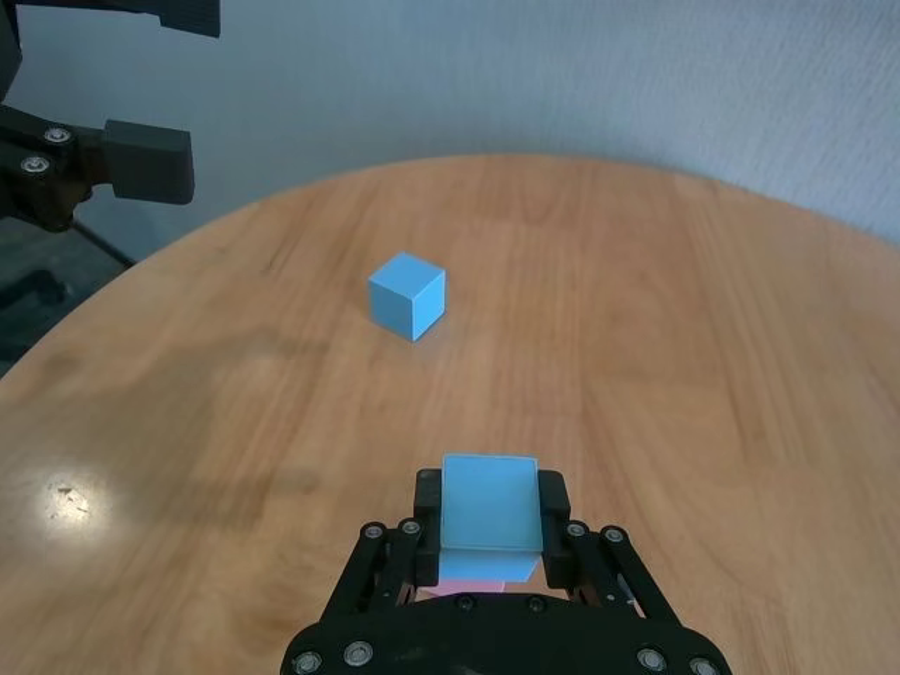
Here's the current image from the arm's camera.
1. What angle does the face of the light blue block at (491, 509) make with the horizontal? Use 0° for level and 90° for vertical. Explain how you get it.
Normal (right, down, forward): [0.06, -0.67, -0.74]
Up: [0.04, -0.71, -0.70]
Result: 3°
